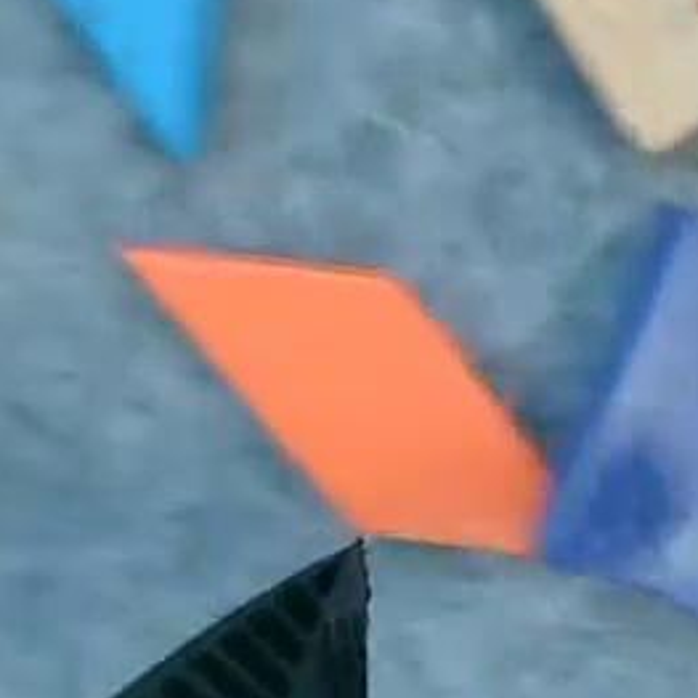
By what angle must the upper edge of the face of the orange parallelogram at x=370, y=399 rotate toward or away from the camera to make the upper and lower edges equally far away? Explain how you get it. Normal (right, down, forward): (-0.17, 0.21, -0.96)
Result: turn it away from the camera by 15°
